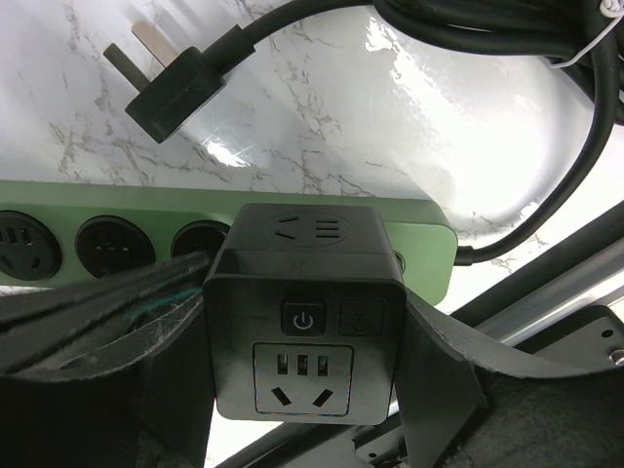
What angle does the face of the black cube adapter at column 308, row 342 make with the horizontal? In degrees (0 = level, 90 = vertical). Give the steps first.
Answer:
Normal (right, down, forward): [0.00, 0.41, -0.91]
Up: [-0.04, 0.51, -0.86]
Result: 7 degrees
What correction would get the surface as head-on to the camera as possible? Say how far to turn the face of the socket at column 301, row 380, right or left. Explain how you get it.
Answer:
Normal (right, down, forward): [0.00, 0.43, -0.90]
Result: Turn it 2 degrees right
